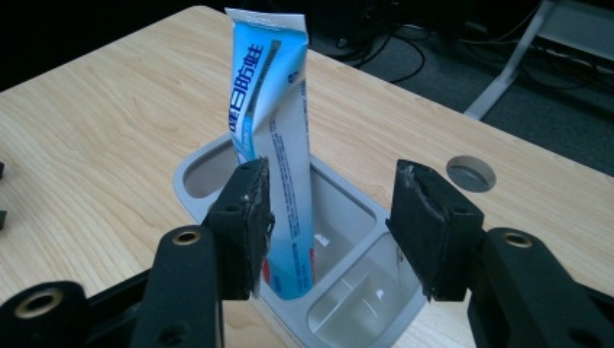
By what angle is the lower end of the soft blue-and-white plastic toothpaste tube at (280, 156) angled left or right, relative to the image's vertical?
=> right by 8°
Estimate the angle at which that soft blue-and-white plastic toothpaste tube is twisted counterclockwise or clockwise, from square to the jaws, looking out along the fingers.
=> counterclockwise by 6°
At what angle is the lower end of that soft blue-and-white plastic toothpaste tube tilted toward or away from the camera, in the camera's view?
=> away from the camera by 34°
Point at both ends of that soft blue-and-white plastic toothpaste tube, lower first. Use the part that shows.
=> (301, 297) and (259, 6)
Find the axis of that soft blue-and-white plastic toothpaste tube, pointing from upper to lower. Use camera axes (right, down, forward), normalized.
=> x=0.09, y=0.85, z=0.52
